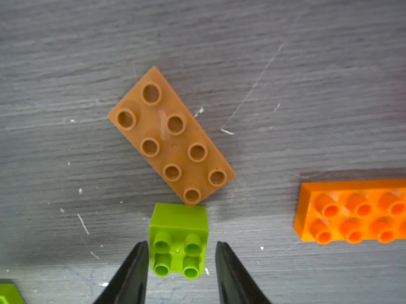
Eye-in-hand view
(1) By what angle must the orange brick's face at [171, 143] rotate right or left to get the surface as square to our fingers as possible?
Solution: Turn it 2° right.
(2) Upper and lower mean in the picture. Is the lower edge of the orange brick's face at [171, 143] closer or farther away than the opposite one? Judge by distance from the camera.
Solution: Farther away.
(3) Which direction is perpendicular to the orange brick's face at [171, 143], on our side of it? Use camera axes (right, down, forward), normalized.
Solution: x=0.05, y=0.32, z=-0.95
